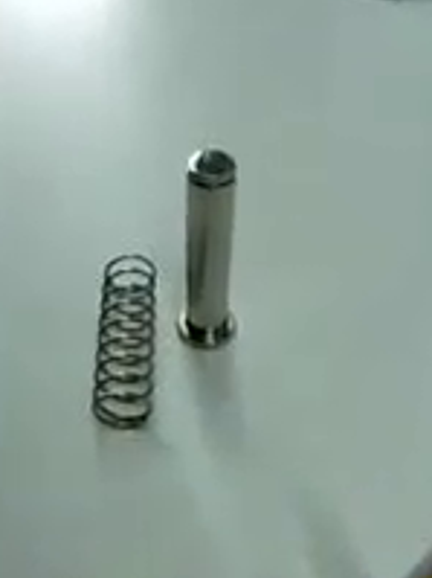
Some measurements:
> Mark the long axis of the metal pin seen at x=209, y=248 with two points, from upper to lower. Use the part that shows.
x=213, y=149 and x=205, y=346
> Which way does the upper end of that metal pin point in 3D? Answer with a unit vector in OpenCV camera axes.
(0.03, -0.68, -0.74)
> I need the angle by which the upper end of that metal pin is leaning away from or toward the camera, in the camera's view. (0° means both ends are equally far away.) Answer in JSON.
{"direction": "toward", "degrees": 45}
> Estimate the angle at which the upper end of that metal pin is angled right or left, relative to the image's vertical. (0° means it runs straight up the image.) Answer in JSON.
{"direction": "right", "degrees": 2}
